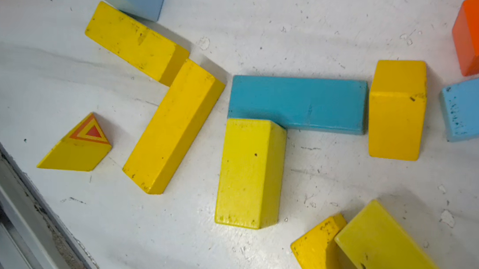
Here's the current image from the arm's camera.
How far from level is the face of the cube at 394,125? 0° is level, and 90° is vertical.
44°
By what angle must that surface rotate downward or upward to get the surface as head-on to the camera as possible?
Turn it 32° up
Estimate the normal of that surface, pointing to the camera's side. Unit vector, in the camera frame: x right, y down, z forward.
x=-0.44, y=0.56, z=-0.70
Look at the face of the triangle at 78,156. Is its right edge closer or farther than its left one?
Farther
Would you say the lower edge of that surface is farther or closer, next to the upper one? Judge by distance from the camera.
Farther
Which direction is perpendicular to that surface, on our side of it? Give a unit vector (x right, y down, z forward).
x=0.57, y=0.65, z=-0.50
